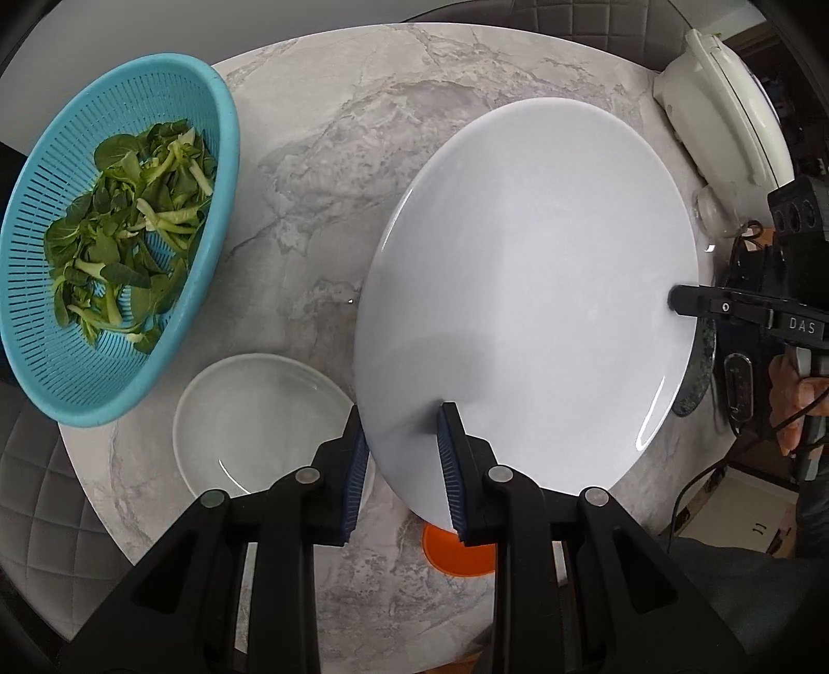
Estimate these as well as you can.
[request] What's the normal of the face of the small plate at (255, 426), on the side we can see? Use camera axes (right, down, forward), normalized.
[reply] x=0.21, y=0.03, z=-0.98
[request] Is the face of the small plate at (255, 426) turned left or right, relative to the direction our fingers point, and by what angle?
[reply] right by 10°
